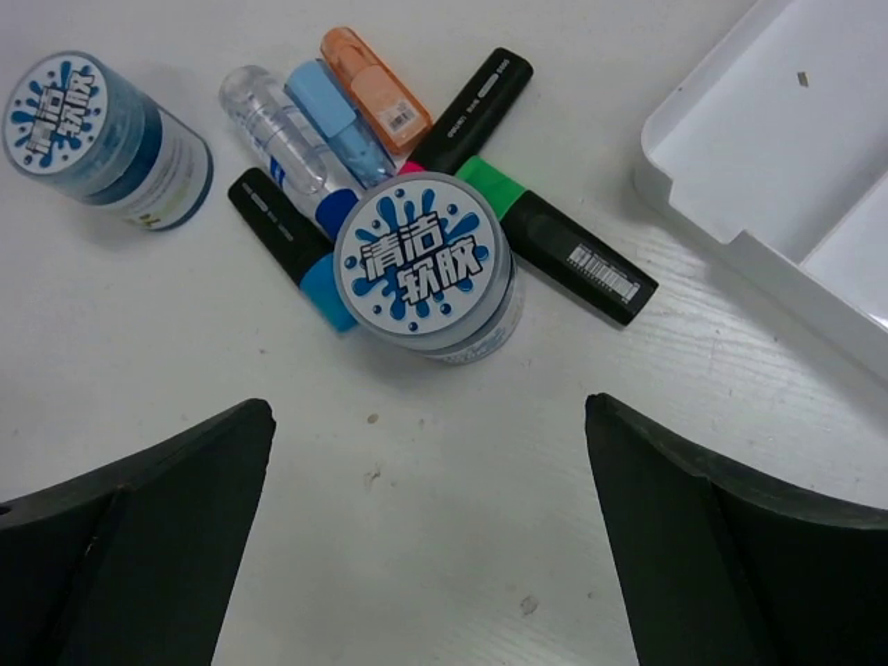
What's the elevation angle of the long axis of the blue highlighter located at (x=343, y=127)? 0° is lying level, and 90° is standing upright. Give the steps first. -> Ends: lower (x=385, y=182); upper (x=297, y=67)
Axis, upper to lower (right, down, forward): (0.58, 0.79, -0.19)
Up: (-0.24, -0.15, -0.96)
Result: 4°.
